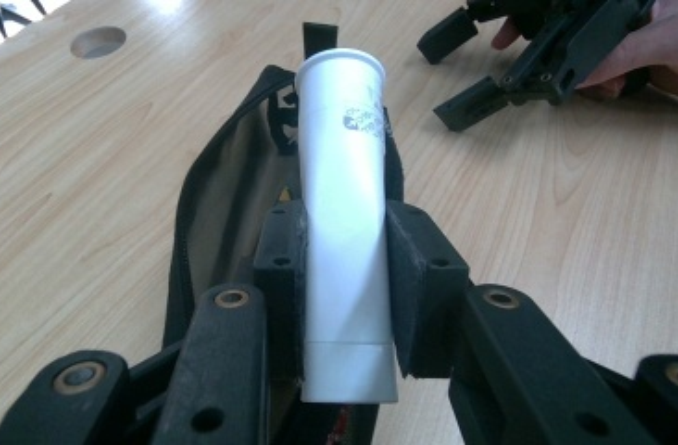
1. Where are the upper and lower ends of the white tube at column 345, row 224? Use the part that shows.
column 337, row 49 and column 353, row 401
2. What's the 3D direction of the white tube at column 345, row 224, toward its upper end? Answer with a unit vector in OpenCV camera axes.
(-0.04, -0.94, 0.33)
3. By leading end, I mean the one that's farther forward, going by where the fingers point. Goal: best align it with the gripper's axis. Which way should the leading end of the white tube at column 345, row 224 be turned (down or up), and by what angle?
Turn it down by 52°
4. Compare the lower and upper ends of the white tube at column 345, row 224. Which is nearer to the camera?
The lower end
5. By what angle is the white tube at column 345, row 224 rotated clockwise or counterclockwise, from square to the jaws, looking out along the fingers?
Counterclockwise by 1°
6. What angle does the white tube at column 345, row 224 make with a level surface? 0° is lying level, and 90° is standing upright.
14°
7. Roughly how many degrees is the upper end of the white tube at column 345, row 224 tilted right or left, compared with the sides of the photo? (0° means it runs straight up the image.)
Left by 3°
